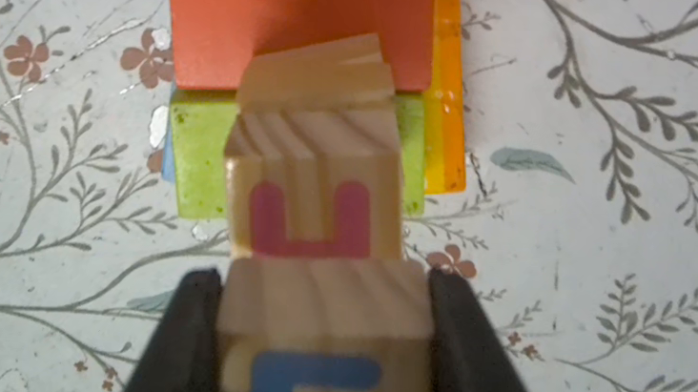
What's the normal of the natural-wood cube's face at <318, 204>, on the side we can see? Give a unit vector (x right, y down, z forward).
(0.02, 0.53, -0.85)
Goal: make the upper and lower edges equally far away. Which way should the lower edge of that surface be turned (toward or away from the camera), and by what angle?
turn it toward the camera by 33 degrees
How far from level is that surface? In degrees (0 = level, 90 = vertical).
2 degrees
